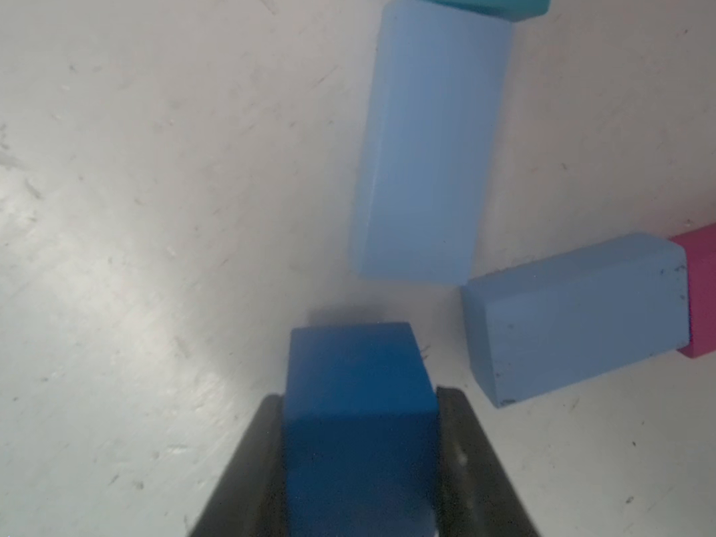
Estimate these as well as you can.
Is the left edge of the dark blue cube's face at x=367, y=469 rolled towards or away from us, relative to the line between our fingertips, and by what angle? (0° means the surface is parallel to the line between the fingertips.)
Towards by 5 deg
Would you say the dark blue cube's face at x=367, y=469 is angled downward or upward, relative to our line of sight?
Down
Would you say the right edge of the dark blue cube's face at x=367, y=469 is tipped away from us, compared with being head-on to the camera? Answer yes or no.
Yes
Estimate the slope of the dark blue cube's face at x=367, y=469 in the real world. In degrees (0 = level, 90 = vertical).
10 deg
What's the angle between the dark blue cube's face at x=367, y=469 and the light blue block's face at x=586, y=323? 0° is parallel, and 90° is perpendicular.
6 deg
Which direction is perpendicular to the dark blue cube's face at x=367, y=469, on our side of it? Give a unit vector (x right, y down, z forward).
x=0.18, y=0.29, z=-0.94
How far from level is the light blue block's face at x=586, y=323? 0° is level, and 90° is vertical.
4 deg
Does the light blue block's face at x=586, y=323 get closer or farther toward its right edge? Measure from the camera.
Farther
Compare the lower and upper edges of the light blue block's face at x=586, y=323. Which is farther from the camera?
Lower
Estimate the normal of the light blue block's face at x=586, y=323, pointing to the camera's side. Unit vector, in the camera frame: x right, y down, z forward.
x=0.25, y=0.36, z=-0.90
